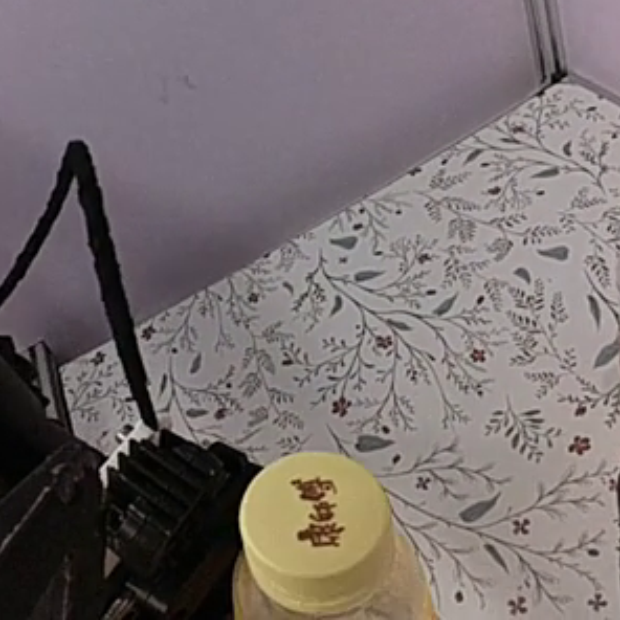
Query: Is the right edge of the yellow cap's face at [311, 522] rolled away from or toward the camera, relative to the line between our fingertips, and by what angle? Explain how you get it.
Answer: Normal (right, down, forward): x=-0.05, y=-0.60, z=-0.80
Line between the fingertips: x=1.00, y=-0.01, z=-0.07
Result: away by 1°
